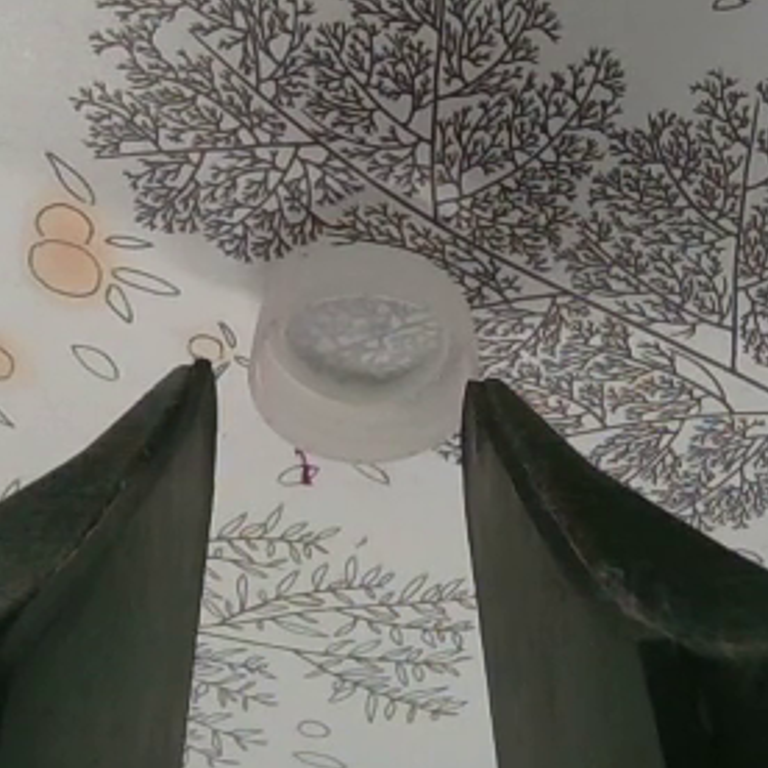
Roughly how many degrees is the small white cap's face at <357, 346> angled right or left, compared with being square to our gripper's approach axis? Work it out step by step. Normal (right, down, forward): (-0.07, 0.57, -0.82)
Fingers: (-0.01, -0.83, 0.55)
Result: 5 degrees left
